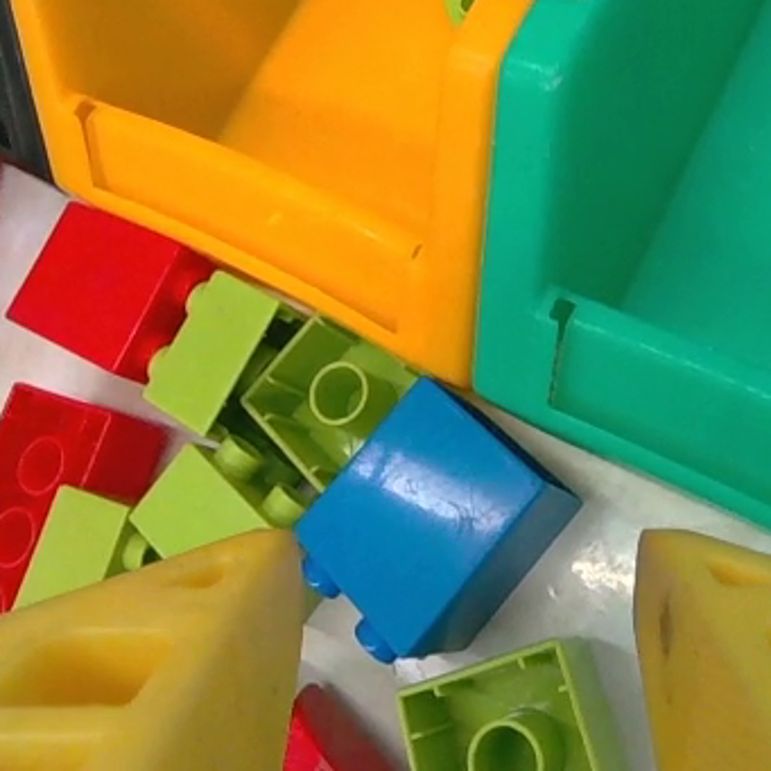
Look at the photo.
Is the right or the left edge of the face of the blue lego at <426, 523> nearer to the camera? The right edge.
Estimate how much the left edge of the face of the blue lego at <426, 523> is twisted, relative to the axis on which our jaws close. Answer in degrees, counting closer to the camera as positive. -18
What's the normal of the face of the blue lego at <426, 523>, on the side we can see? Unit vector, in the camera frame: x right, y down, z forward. [-0.38, -0.19, -0.91]
